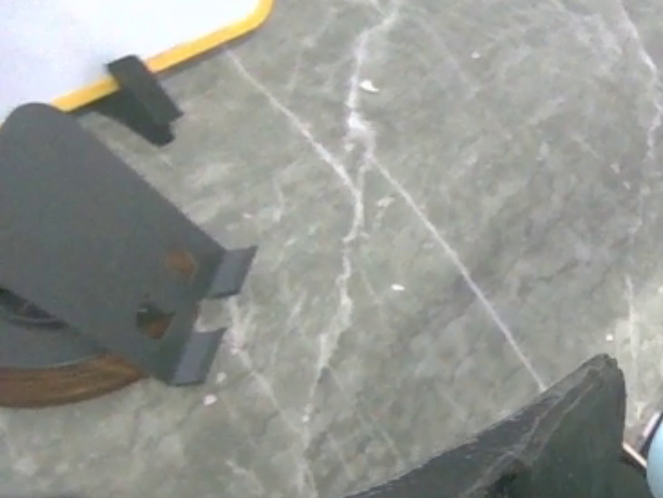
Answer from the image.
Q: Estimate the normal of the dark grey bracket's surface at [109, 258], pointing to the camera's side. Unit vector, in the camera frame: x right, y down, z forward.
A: (0.84, -0.14, -0.53)
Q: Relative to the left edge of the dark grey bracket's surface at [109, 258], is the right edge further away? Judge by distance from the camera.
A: Yes.
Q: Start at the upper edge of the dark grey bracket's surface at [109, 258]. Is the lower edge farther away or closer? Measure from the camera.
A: Closer.
